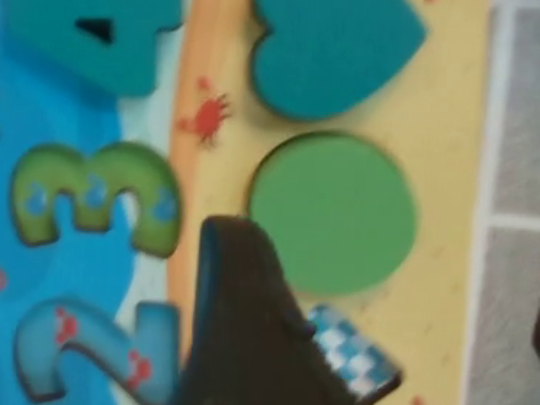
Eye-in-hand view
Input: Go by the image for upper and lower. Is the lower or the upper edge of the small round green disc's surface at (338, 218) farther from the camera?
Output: Lower
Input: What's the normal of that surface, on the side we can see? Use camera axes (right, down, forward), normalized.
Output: x=0.05, y=0.23, z=-0.97
